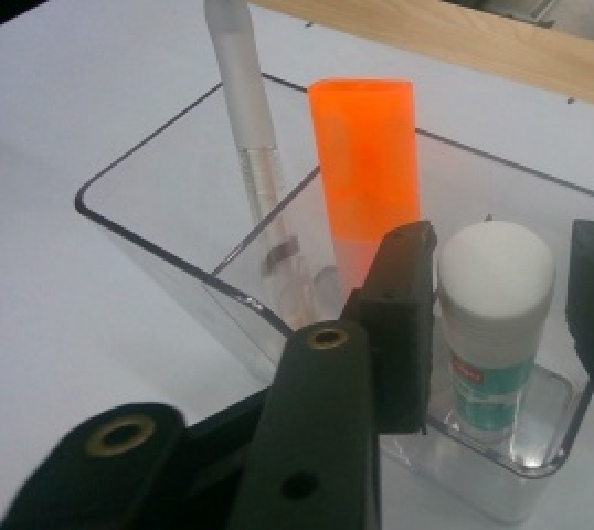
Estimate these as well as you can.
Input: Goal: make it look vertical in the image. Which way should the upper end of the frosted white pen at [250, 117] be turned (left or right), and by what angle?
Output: turn it right by 13°
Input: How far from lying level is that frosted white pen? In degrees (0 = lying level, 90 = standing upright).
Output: 62°
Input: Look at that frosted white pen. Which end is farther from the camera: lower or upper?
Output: lower
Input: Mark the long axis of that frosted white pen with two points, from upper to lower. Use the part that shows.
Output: [224, 0] and [272, 219]
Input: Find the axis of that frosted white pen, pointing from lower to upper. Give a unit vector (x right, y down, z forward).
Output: (-0.18, -0.89, -0.42)
